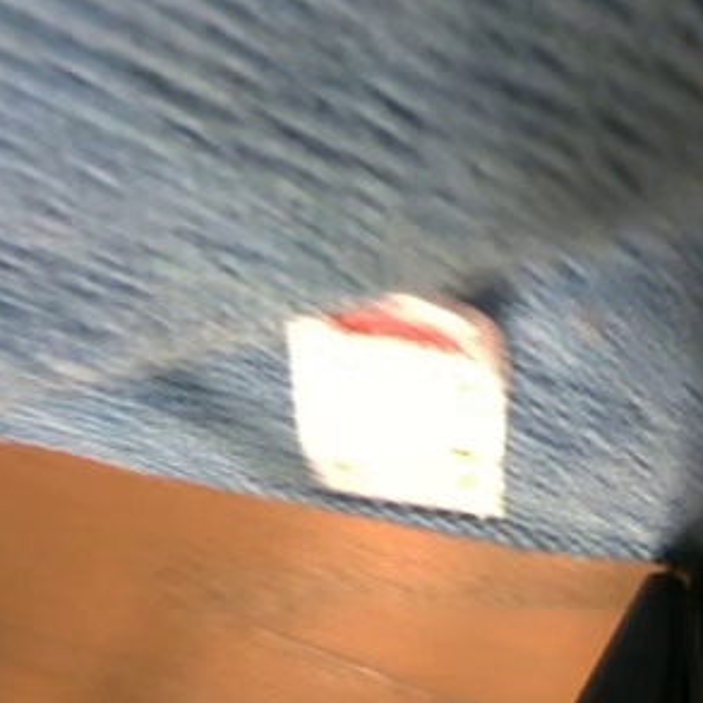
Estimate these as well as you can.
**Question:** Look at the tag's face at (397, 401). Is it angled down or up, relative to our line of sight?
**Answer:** down

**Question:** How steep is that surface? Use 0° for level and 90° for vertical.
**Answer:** 2°

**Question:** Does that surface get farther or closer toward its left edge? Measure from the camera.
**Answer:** farther

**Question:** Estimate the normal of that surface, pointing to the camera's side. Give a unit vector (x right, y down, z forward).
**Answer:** [-0.40, 0.63, -0.67]

